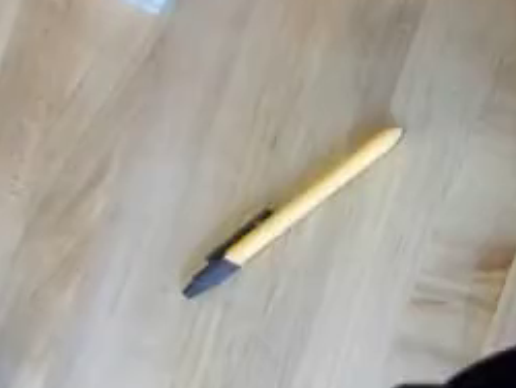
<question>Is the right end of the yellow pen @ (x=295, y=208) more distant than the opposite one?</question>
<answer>No</answer>
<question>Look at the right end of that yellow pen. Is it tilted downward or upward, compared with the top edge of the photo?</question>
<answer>Up</answer>
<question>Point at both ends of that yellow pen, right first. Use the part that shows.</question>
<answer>(x=401, y=131) and (x=182, y=291)</answer>
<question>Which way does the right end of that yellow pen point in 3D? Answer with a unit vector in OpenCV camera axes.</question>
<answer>[0.74, -0.60, -0.32]</answer>
